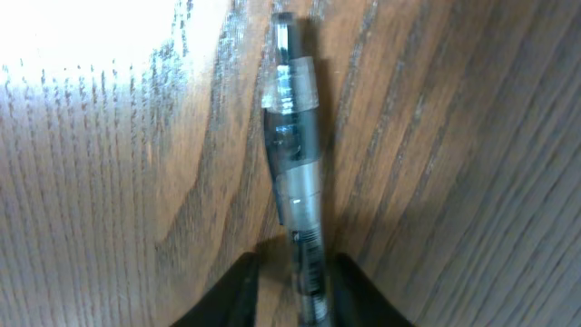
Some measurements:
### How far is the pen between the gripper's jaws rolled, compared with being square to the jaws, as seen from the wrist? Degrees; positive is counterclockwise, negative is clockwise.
6

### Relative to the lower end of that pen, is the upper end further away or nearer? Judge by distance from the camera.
Nearer.

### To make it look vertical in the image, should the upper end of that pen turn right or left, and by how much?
Turn it 5 degrees right.

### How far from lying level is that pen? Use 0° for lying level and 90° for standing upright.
3 degrees.

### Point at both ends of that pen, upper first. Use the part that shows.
x=282, y=12 and x=312, y=326

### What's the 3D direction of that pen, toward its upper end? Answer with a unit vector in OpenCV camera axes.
(-0.10, -0.93, -0.34)

